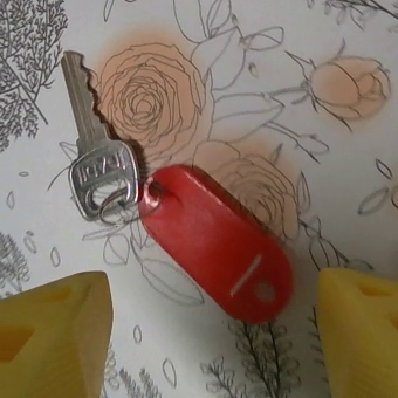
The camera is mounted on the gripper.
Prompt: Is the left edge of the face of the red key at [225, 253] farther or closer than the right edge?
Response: farther

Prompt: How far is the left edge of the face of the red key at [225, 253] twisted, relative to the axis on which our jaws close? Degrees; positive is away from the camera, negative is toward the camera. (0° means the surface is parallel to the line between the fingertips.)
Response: 21

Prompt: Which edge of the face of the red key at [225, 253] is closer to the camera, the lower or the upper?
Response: the upper edge

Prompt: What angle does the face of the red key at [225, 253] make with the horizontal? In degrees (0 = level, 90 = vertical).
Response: 3°

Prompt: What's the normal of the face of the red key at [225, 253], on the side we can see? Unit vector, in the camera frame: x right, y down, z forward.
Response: x=-0.37, y=0.11, z=-0.92

